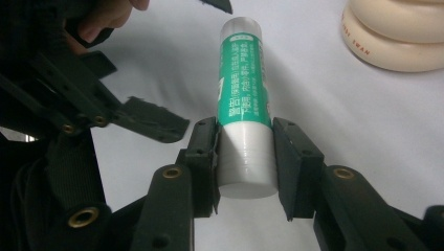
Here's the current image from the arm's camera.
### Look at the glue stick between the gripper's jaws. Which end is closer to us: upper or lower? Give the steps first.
Ends: upper (x=238, y=18); lower (x=249, y=198)
Axis, lower to upper (right, down, forward): [-0.01, -0.87, 0.50]
Result: lower

